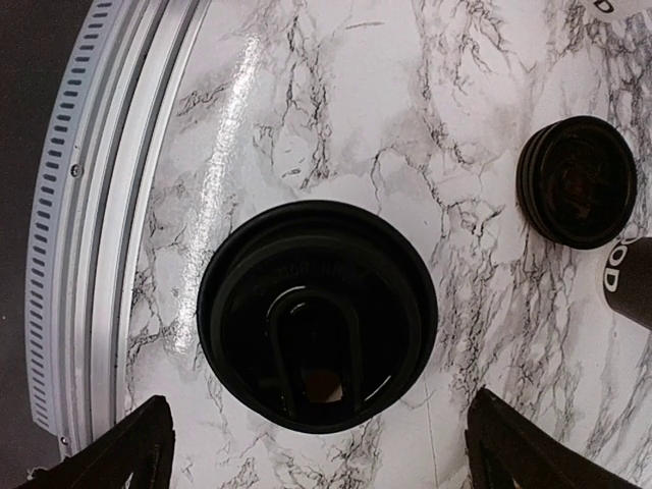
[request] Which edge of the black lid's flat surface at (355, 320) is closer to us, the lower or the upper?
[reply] the upper edge
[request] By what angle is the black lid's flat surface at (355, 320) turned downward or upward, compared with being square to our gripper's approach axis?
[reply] 19° upward
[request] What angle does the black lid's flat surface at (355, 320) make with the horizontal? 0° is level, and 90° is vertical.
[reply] 2°
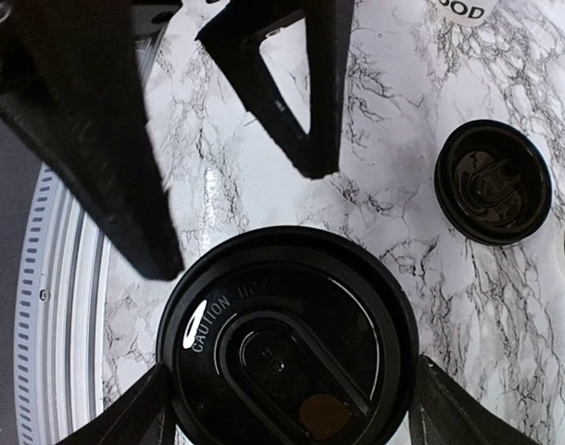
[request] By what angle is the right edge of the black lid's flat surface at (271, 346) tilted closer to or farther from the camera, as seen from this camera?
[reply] 6° closer to the camera
